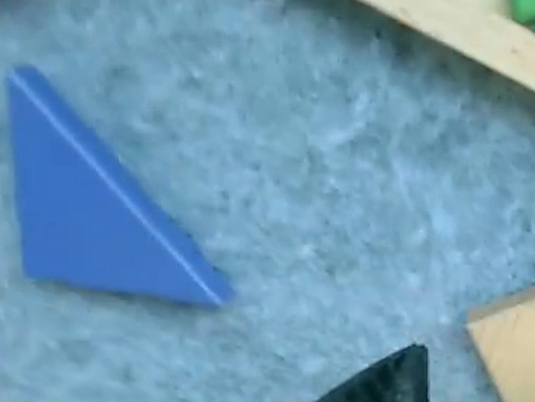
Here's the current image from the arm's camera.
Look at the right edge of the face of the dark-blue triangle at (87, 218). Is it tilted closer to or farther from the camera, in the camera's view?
closer to the camera
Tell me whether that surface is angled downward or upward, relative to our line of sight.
downward
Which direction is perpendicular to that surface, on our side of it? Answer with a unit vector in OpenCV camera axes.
(-0.38, 0.19, -0.91)
